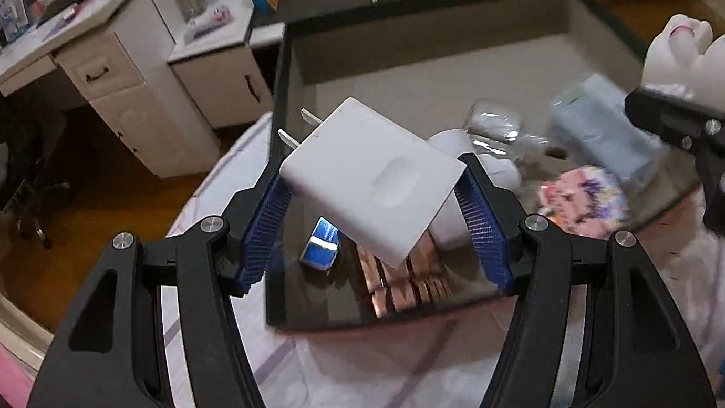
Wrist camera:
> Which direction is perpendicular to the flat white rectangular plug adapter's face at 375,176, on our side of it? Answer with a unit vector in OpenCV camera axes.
(-0.04, -0.30, -0.95)
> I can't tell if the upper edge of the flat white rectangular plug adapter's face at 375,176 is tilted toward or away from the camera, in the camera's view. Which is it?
Away
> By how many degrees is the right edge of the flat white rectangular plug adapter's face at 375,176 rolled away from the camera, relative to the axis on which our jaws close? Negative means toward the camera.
-2
